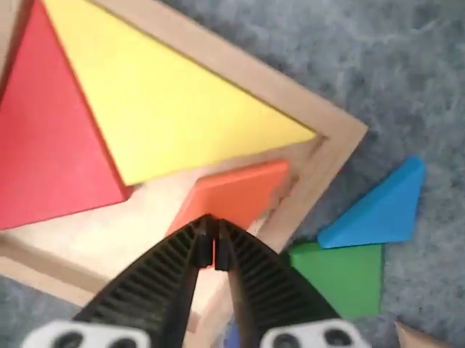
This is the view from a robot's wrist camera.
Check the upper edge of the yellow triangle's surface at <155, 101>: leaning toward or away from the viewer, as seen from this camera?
Toward
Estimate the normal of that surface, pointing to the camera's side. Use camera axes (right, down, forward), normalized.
[-0.02, 0.35, -0.93]
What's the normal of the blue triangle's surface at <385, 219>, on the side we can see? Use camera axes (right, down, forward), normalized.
[-0.04, 0.42, -0.91]
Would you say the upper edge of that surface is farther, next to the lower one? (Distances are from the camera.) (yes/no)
No
